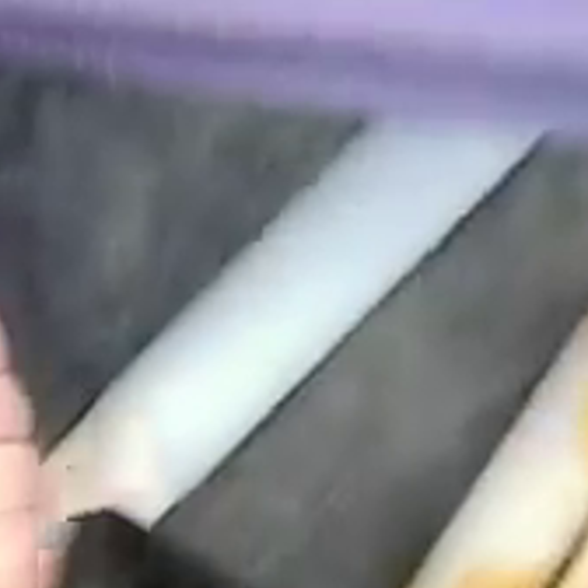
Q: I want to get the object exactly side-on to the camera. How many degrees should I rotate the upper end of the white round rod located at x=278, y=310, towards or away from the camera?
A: Turn it 12 degrees towards the camera
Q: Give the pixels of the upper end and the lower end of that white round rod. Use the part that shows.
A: x=494, y=90 and x=71, y=520
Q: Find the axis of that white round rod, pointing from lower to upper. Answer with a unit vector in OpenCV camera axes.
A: x=0.68, y=-0.70, z=0.22
